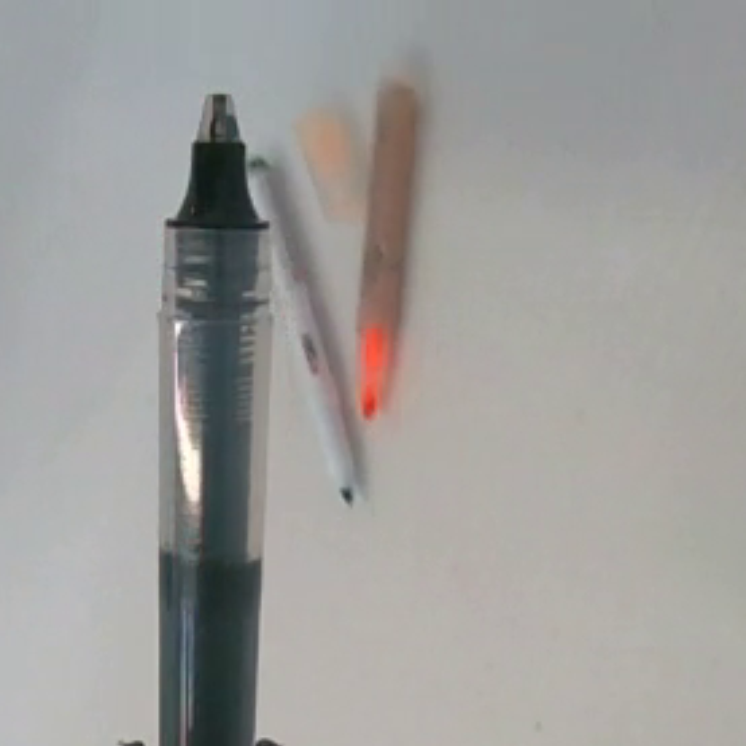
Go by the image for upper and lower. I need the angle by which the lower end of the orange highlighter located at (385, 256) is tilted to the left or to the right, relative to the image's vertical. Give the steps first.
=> Ends: lower (370, 419); upper (400, 79)
Result: 5 degrees left.
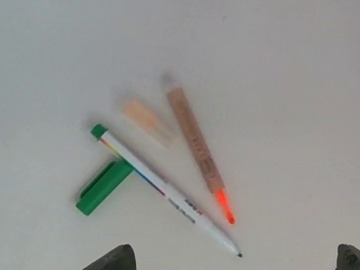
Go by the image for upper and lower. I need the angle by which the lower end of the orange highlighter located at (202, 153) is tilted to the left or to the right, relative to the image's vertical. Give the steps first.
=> Ends: lower (233, 224); upper (169, 80)
Result: 24 degrees right.
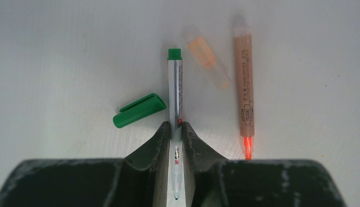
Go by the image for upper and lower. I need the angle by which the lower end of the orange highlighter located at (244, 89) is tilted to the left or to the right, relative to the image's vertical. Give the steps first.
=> Ends: lower (248, 159); upper (240, 15)
Result: 3 degrees right.
